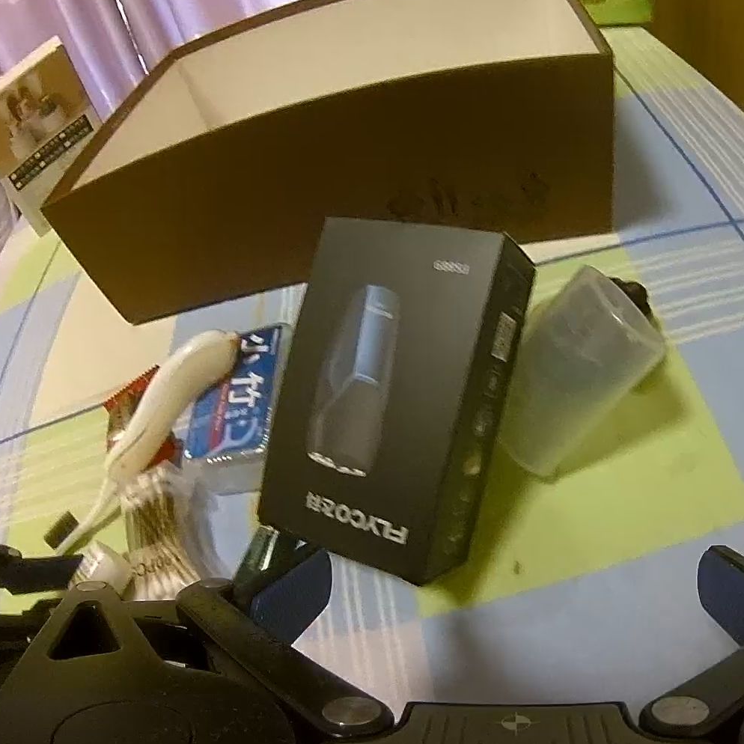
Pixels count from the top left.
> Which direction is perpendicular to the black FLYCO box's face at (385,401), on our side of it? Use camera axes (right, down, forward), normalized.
x=-0.50, y=-0.13, z=-0.86
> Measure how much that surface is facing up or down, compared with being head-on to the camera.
5° up
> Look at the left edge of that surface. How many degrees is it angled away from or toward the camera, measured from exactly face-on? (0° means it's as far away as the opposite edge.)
29° away from the camera
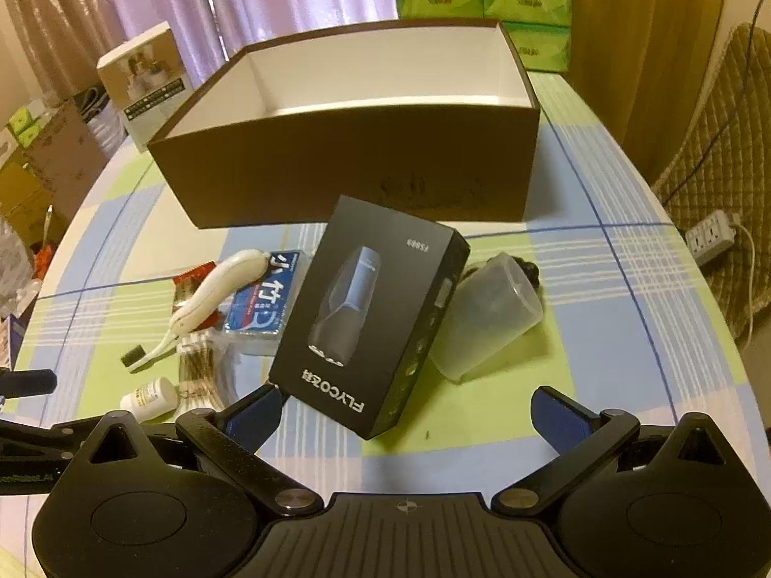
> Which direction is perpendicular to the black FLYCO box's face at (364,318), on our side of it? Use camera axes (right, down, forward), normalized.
x=-0.39, y=-0.16, z=-0.91
